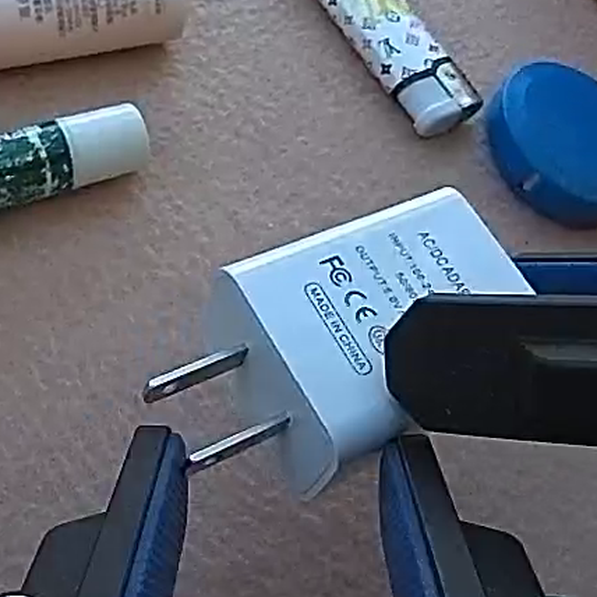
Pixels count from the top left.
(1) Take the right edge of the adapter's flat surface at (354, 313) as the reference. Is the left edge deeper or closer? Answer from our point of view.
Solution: closer
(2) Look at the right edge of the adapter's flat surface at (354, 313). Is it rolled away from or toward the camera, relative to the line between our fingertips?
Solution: away
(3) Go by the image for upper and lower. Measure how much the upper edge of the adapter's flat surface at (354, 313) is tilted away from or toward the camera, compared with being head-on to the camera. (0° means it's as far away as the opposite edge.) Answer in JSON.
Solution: {"direction": "away", "degrees": 25}
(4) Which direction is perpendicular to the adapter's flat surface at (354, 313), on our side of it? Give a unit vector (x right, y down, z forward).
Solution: (0.30, -0.41, -0.86)
